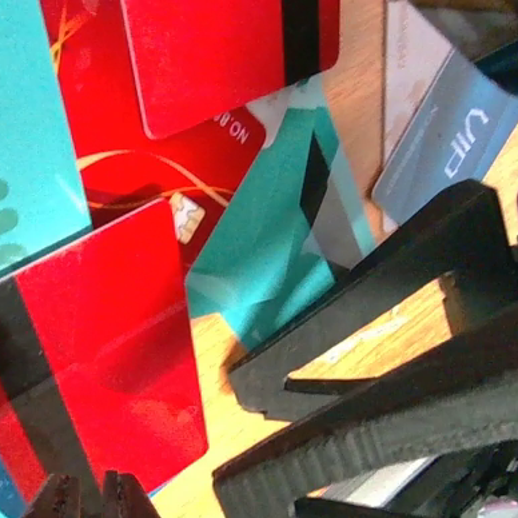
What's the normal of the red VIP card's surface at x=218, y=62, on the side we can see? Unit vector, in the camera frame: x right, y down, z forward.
(0.73, 0.34, -0.60)
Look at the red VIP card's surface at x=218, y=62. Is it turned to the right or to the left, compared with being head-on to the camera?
To the right.
